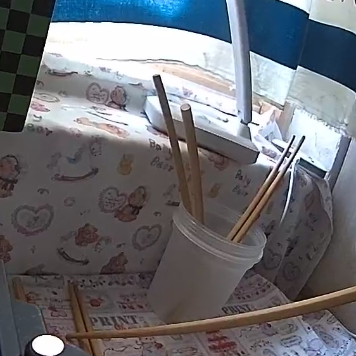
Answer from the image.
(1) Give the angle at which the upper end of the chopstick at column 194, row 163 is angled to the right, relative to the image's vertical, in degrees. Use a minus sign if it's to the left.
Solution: -6
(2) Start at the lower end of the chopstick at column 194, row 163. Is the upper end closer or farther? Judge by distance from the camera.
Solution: Closer
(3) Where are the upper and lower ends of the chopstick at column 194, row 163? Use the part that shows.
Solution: column 185, row 103 and column 198, row 223
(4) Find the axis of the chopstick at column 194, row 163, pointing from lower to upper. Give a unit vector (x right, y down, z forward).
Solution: [-0.11, -0.75, -0.66]
